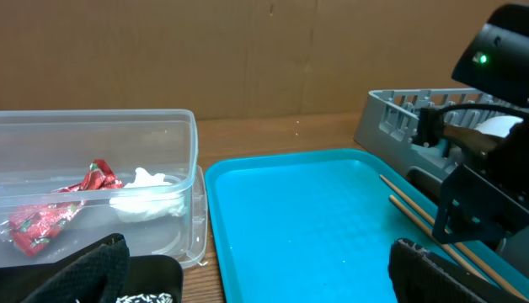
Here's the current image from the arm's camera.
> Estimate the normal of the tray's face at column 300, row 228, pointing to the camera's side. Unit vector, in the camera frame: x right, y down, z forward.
x=0.07, y=-0.87, z=-0.50
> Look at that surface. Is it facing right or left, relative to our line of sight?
Right.
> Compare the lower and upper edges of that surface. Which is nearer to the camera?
Lower.
